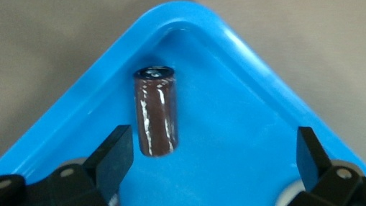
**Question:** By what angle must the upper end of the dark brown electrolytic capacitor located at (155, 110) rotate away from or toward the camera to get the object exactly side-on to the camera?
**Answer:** turn it 24 degrees away from the camera

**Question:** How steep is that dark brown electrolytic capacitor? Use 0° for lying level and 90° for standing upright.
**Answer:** 2 degrees

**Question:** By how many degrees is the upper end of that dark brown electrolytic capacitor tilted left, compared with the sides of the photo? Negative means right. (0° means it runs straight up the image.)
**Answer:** 7

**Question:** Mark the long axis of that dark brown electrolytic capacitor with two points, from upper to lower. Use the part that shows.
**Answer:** (150, 67) and (161, 156)

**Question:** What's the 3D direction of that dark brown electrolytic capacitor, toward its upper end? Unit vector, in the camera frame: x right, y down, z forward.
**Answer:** [-0.11, -0.91, -0.39]

